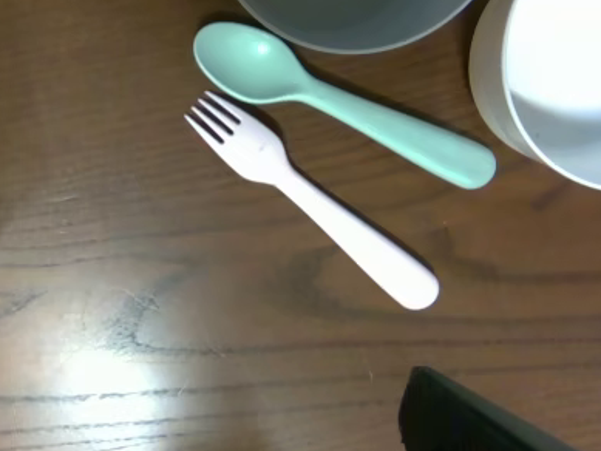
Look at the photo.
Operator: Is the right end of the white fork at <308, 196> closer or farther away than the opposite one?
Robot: farther away
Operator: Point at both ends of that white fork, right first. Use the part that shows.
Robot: <433, 302> and <196, 102>
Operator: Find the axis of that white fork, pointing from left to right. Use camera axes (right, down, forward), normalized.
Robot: x=0.72, y=0.62, z=0.32
